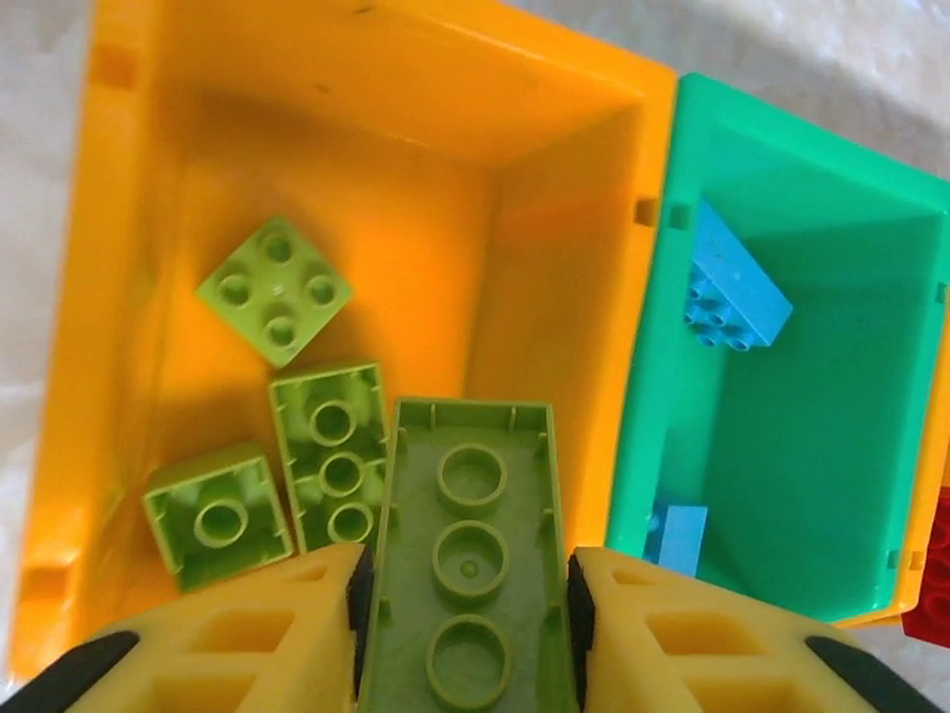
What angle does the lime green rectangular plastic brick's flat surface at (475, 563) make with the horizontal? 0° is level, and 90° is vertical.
45°

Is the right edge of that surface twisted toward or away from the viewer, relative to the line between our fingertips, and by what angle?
4° away from the viewer

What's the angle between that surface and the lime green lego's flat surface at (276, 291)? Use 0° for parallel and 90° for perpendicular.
46°

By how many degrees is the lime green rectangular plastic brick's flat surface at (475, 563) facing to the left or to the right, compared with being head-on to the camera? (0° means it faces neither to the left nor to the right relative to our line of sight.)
5° to the right

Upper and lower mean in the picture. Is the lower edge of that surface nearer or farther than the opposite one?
Nearer

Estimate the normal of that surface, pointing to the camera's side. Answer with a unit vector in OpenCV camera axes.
x=0.09, y=-0.61, z=-0.79

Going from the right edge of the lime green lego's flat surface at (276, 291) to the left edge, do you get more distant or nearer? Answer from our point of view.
Nearer

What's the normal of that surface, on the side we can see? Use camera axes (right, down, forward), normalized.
x=0.48, y=0.07, z=-0.87

